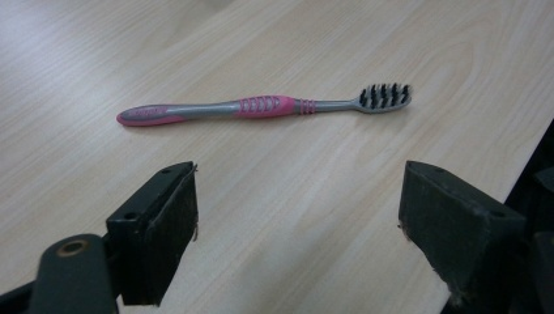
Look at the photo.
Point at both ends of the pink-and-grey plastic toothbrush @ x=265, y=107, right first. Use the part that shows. x=410, y=100 and x=116, y=116
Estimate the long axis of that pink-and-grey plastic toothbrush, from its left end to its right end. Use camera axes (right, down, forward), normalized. (1.00, -0.05, -0.06)
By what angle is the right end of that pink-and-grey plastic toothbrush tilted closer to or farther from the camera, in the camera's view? 6° closer
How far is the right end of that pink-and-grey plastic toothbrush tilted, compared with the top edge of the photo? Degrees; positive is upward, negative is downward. 3
